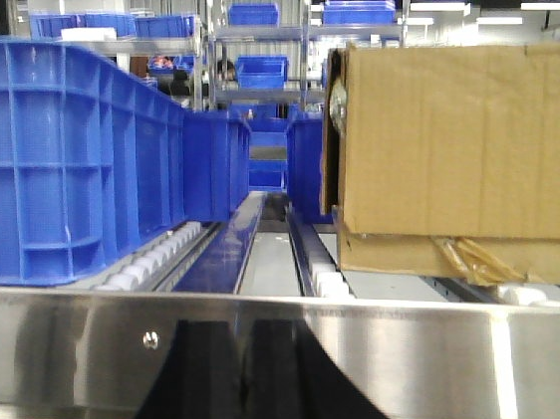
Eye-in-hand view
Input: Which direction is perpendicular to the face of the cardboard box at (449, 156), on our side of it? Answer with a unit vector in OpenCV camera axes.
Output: (-0.11, 0.07, -0.99)
